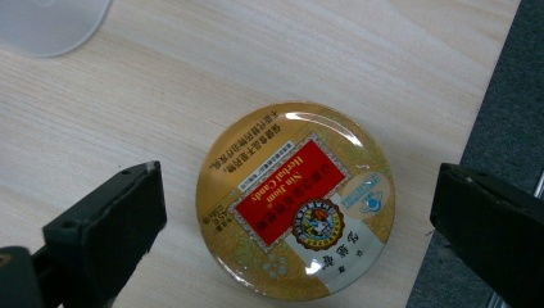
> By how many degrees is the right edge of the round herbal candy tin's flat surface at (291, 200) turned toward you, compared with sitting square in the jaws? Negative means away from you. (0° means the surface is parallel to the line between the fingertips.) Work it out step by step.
Normal (right, down, forward): [-0.01, -0.04, -1.00]
Line between the fingertips: [1.00, 0.01, 0.01]
Result: 1
